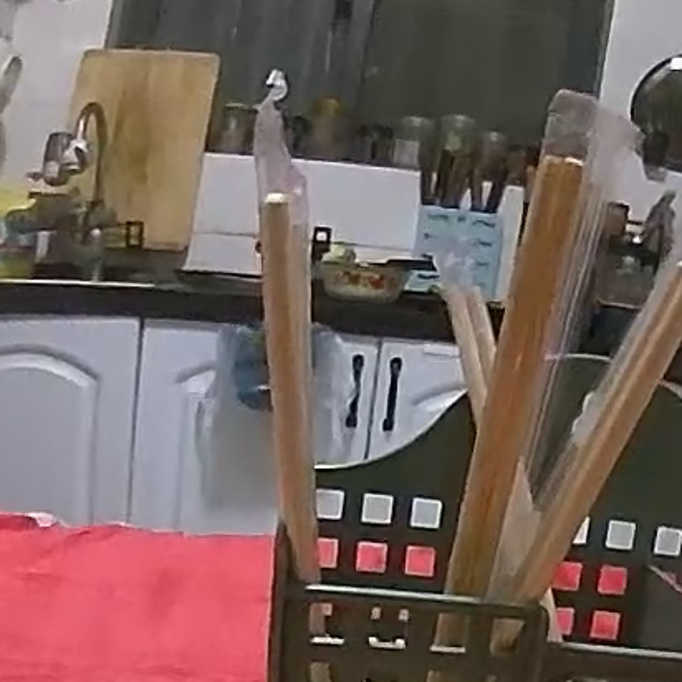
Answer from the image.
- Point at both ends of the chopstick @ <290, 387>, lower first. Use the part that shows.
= <304, 582> and <282, 193>
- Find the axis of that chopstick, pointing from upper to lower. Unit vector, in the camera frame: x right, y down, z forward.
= x=0.05, y=0.98, z=0.18
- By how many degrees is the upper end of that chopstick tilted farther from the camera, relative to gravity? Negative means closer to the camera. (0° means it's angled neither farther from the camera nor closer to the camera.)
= -7
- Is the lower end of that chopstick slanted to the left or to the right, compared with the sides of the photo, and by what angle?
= 3° right
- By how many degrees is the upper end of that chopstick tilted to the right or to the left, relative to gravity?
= 9° left
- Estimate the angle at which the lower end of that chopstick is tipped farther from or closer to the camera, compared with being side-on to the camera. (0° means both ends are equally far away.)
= 13° farther
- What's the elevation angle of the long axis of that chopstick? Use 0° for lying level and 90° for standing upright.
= 79°
